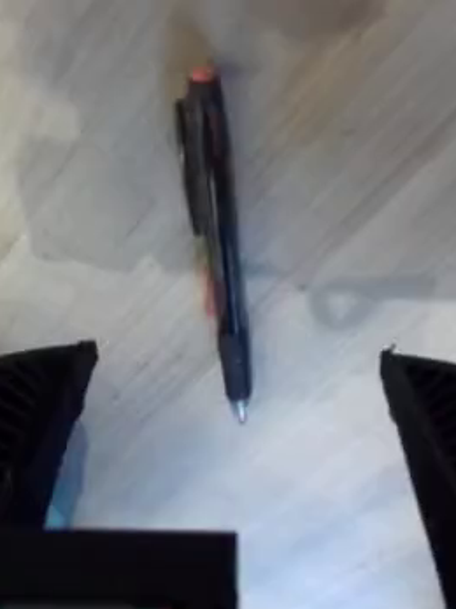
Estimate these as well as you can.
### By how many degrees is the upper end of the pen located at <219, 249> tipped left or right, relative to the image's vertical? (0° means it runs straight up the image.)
8 deg left

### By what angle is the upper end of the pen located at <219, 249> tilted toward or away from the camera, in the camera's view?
33 deg toward the camera

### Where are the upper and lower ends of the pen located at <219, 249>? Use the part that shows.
<192, 68> and <244, 421>

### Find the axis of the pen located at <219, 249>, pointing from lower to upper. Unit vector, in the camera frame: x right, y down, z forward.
(-0.12, -0.81, -0.58)

